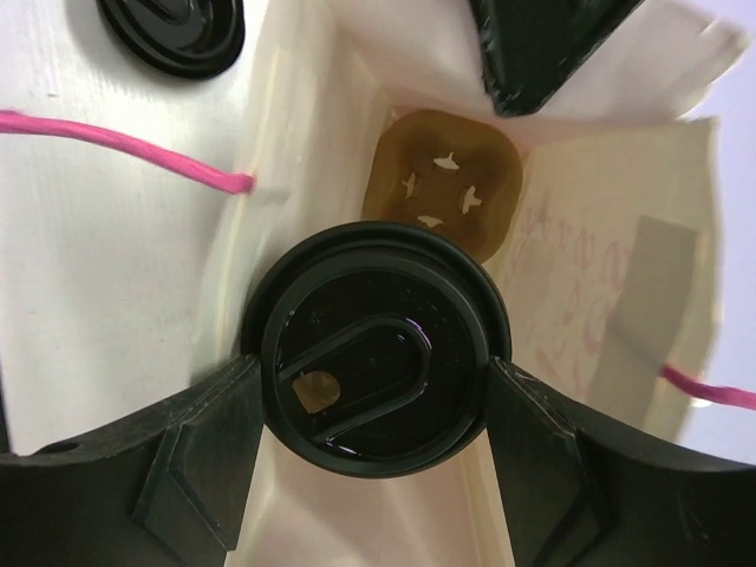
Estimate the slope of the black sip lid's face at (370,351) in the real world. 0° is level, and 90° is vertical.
46 deg
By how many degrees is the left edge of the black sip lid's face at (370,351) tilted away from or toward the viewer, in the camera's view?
7 deg away
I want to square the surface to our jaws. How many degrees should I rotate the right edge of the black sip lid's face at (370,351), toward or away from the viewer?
Turn it 6 deg away from the viewer
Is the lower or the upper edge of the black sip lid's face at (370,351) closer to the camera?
Upper
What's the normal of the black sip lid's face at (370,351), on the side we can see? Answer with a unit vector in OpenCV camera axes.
x=-0.10, y=0.12, z=-0.99
